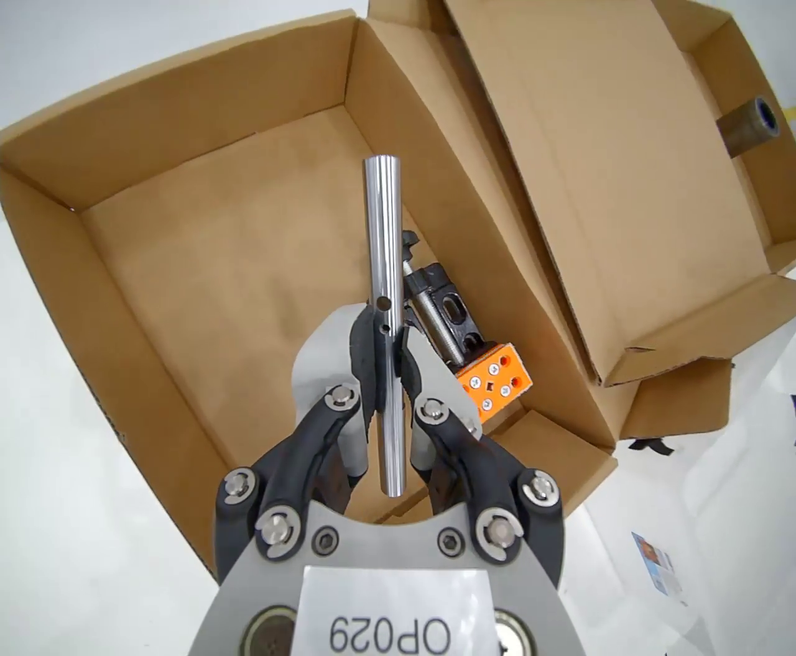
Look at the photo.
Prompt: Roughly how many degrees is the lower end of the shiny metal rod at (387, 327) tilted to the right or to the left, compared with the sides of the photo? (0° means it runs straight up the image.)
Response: 2° right

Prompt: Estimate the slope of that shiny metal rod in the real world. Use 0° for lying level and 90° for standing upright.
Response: 17°

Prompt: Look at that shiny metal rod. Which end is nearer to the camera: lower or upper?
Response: upper

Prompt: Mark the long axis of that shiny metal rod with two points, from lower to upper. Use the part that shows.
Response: (392, 497) and (382, 155)

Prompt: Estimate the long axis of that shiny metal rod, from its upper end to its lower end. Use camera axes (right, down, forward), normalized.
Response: (0.02, 0.98, 0.21)

